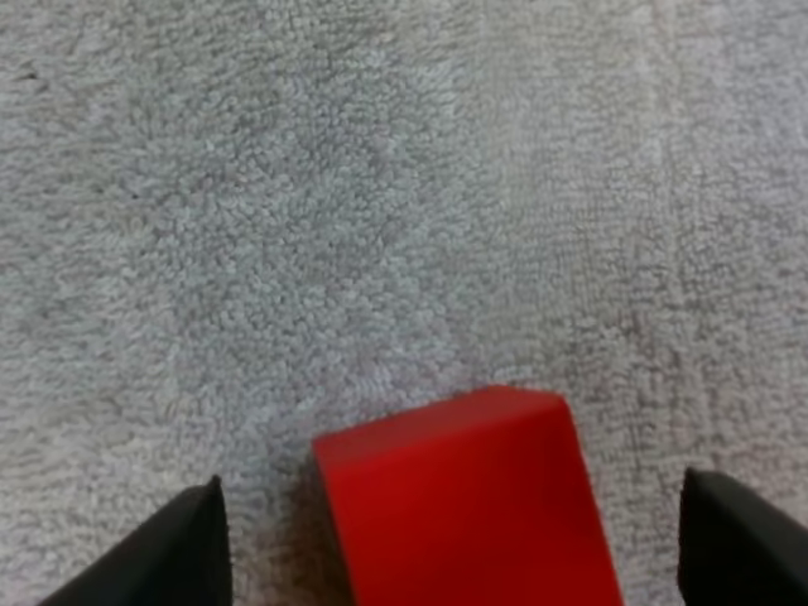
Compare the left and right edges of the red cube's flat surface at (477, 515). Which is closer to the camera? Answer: Left.
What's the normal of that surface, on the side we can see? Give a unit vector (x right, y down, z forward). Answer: x=0.19, y=-0.06, z=-0.98
